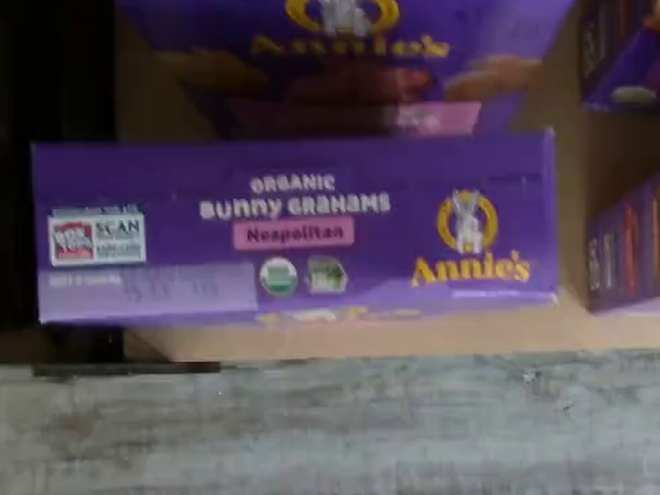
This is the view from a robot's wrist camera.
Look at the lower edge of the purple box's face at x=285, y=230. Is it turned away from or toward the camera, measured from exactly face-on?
toward the camera
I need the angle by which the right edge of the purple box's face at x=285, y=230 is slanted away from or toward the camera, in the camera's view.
toward the camera by 7 deg
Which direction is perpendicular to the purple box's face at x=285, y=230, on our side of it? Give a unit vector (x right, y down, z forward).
[-0.07, -0.12, -0.99]
